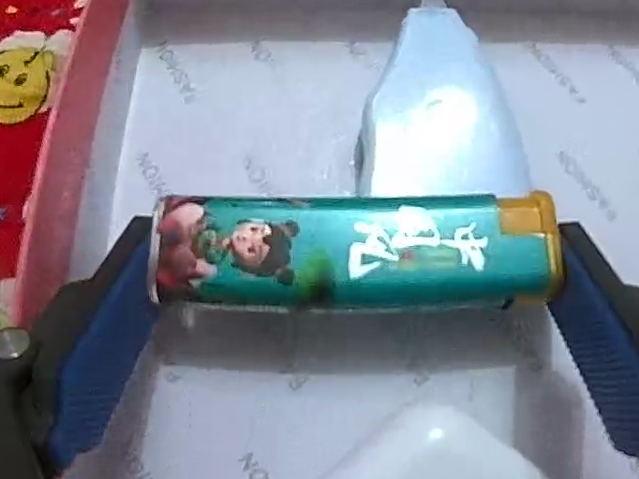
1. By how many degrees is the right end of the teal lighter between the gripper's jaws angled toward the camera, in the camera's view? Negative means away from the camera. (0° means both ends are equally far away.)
1
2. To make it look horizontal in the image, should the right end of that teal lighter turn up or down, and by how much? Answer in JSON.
{"turn": "none", "degrees": 0}
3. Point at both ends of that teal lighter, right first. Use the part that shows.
(560, 249) and (150, 246)
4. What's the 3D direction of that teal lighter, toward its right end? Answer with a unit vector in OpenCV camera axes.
[1.00, 0.02, -0.08]
